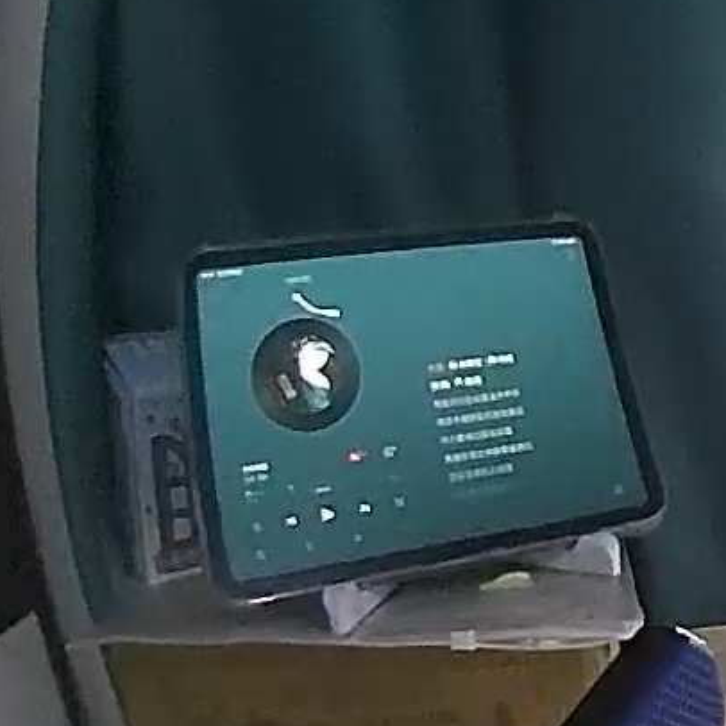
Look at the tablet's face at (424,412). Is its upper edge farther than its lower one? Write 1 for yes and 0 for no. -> 1
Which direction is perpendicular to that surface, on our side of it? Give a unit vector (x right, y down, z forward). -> x=0.01, y=-0.41, z=-0.91
